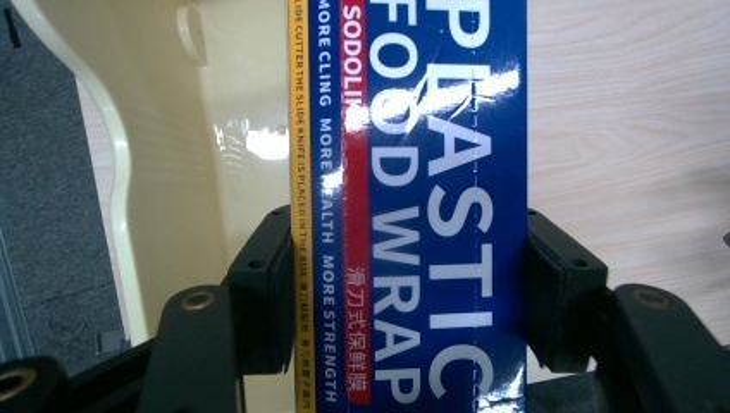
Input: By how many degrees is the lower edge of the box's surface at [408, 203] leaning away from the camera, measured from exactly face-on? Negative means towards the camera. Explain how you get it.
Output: Normal (right, down, forward): (0.04, 0.02, -1.00)
Result: 1
